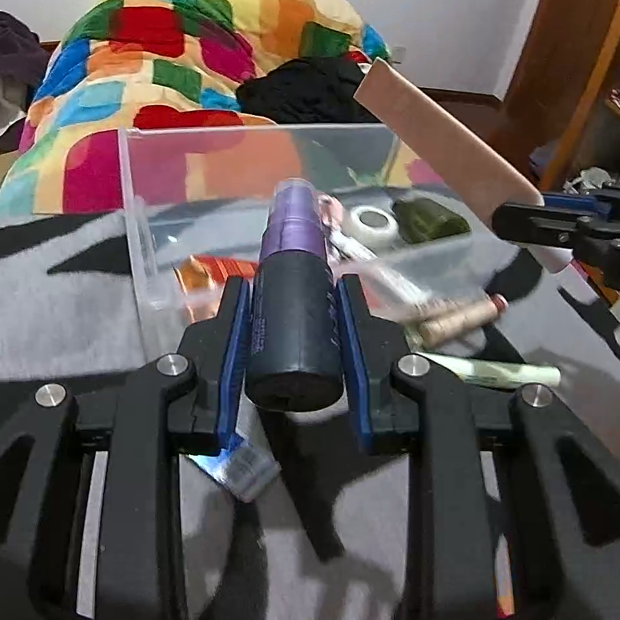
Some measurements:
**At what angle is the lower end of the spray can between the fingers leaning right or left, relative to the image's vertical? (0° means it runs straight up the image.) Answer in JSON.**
{"direction": "right", "degrees": 1}

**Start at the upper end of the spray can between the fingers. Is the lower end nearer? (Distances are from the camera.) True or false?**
True

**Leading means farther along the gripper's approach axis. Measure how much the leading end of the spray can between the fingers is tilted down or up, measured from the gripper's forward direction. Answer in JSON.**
{"direction": "up", "degrees": 18}

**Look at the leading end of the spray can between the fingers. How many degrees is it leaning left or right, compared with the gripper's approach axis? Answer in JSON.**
{"direction": "none", "degrees": 0}

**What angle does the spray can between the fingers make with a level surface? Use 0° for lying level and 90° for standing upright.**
1°

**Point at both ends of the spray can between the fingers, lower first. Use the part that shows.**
(x=297, y=412) and (x=294, y=179)

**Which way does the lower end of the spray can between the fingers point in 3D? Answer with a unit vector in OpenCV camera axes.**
(0.04, 0.77, -0.64)

